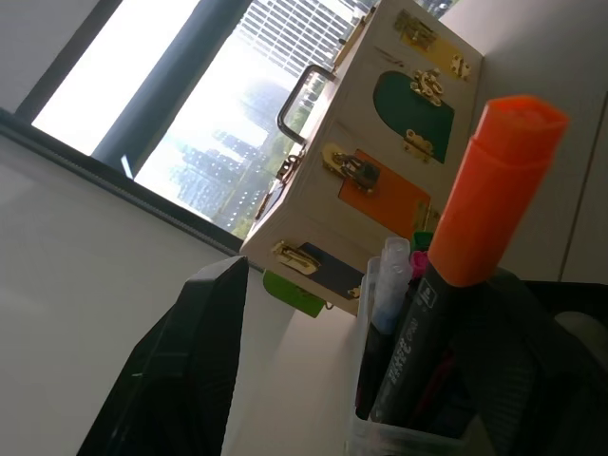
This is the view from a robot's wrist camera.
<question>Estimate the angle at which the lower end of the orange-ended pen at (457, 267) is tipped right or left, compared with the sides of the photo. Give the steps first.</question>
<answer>Ends: lower (384, 426); upper (534, 97)
Result: 24° left</answer>
